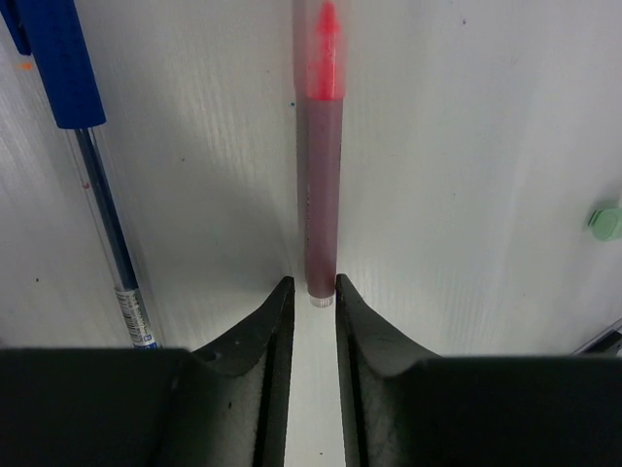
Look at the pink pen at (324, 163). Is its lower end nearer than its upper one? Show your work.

Ends: lower (319, 306); upper (329, 0)
Axis, upper to lower (right, down, forward): [-0.02, 0.89, 0.45]
Result: no

